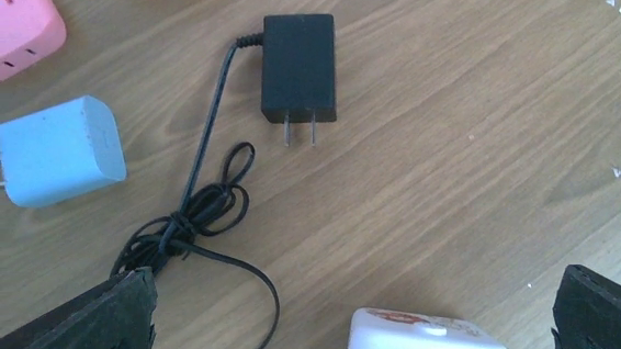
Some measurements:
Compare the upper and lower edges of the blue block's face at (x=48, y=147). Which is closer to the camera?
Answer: lower
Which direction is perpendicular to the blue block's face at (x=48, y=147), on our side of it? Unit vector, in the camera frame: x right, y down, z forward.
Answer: x=-0.04, y=-0.14, z=-0.99
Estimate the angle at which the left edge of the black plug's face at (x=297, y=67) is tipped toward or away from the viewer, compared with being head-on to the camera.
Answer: away by 7°
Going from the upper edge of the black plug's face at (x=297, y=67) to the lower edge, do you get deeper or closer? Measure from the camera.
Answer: closer
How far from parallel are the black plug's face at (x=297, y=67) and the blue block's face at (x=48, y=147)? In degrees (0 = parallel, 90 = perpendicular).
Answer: 3°
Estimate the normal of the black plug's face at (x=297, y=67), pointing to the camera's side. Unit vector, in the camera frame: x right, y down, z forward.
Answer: x=-0.09, y=-0.14, z=-0.99
